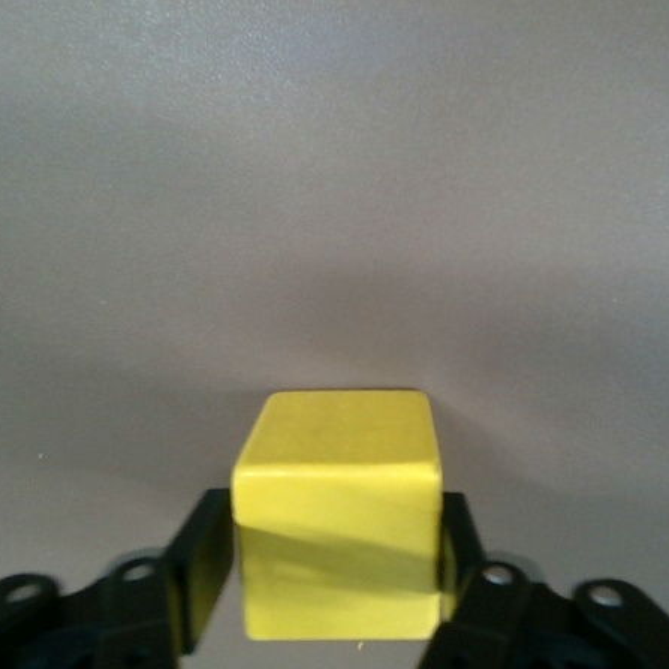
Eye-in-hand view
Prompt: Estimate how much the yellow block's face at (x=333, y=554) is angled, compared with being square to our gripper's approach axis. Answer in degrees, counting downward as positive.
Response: 6

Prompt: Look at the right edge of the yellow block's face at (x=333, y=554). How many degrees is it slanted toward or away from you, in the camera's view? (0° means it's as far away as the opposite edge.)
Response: 5 deg toward.

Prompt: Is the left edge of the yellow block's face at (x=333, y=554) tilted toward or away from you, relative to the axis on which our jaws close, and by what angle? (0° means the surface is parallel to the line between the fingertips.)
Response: 1 deg away.

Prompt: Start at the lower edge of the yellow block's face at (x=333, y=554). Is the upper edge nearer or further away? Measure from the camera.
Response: Nearer.

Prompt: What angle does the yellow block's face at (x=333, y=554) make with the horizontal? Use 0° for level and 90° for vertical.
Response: 2 deg.

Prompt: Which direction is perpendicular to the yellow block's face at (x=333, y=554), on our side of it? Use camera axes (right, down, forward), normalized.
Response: (-0.07, 0.25, -0.96)

